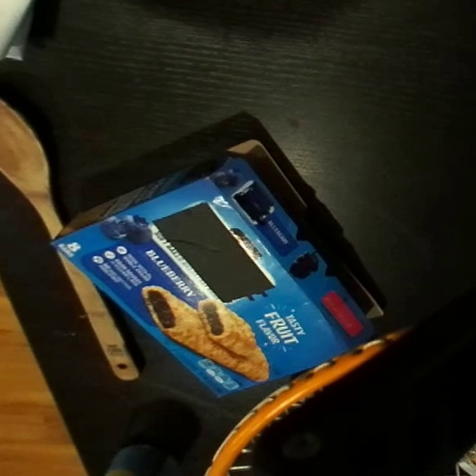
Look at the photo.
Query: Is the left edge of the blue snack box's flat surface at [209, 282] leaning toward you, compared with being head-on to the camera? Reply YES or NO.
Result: NO
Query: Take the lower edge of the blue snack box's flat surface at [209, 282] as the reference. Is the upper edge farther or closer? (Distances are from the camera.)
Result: Closer.
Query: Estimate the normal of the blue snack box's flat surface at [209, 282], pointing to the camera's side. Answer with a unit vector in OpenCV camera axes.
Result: [-0.29, 0.61, -0.74]
